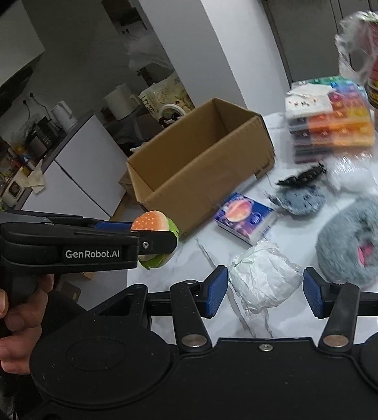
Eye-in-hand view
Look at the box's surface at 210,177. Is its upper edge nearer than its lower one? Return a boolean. True
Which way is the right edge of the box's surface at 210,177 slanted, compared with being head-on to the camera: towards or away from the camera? Away from the camera
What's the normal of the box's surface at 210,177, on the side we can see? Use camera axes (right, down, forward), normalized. x=0.30, y=0.45, z=-0.84
